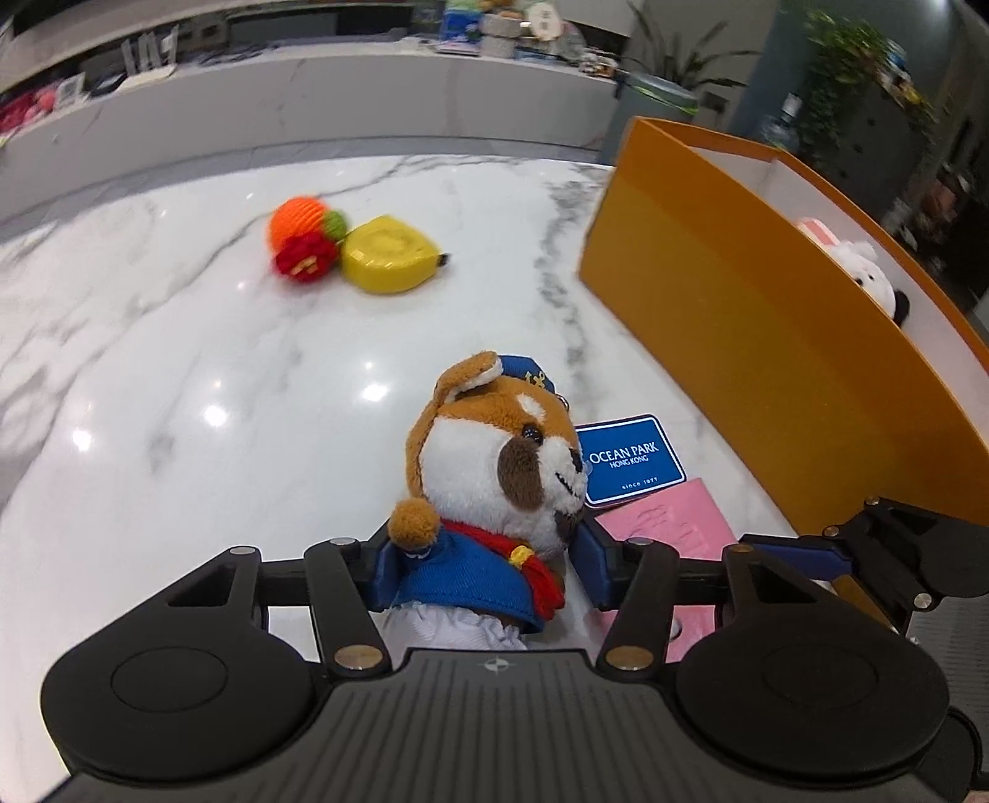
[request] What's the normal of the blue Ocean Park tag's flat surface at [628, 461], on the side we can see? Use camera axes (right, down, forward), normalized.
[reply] x=0.14, y=-0.65, z=-0.75
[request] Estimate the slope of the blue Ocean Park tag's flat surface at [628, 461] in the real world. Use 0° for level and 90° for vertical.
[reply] 4°
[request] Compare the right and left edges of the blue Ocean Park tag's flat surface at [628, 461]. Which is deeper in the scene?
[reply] Right
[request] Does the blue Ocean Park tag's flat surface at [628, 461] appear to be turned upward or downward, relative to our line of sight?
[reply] Up
